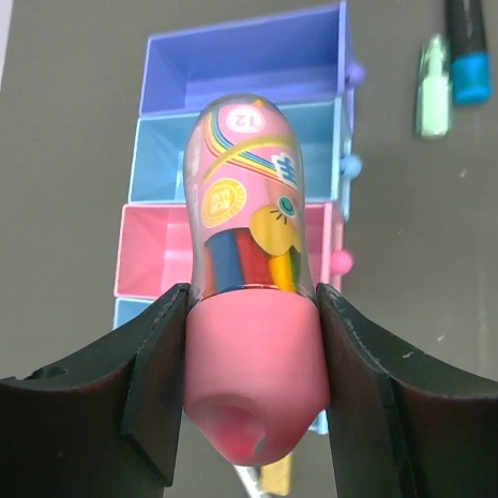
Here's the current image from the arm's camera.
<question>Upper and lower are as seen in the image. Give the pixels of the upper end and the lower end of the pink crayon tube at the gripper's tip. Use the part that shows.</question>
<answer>[235, 95] and [260, 465]</answer>
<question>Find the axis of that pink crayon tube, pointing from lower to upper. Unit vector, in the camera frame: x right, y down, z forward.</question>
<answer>x=-0.06, y=-0.85, z=0.52</answer>
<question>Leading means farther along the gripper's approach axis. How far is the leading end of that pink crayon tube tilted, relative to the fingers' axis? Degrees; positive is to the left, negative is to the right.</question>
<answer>4</answer>
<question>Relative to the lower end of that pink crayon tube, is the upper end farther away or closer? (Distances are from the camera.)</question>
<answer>farther away</answer>
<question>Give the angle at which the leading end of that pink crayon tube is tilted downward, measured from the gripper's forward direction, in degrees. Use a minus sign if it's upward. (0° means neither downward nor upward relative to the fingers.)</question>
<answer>-8</answer>
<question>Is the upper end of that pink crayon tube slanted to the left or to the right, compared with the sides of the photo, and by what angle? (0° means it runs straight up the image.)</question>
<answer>4° to the left</answer>
